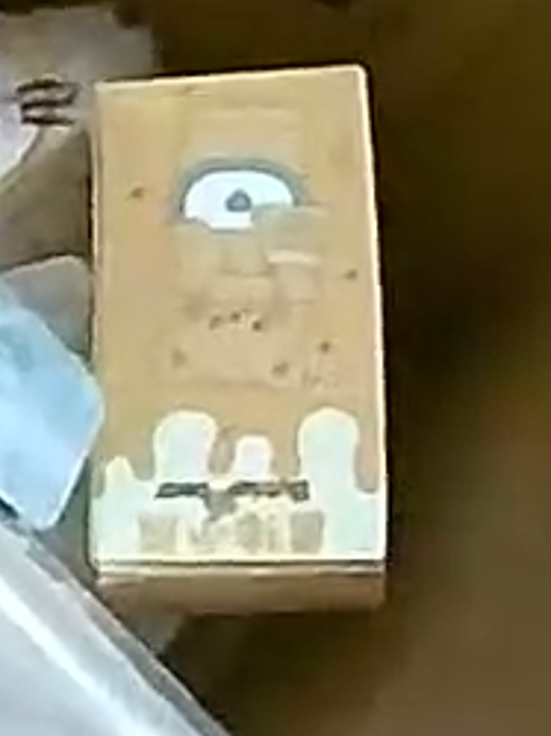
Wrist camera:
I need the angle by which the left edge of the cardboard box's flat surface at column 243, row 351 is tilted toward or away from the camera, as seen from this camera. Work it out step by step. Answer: Normal (right, down, forward): [0.01, -0.25, -0.97]
Result: away from the camera by 1°
